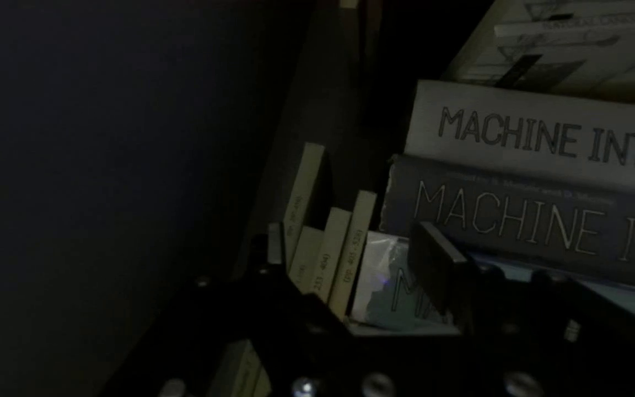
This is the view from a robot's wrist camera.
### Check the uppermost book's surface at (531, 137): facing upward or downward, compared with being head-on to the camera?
Up

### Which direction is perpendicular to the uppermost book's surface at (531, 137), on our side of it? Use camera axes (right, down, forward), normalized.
x=-0.06, y=-0.17, z=-0.98

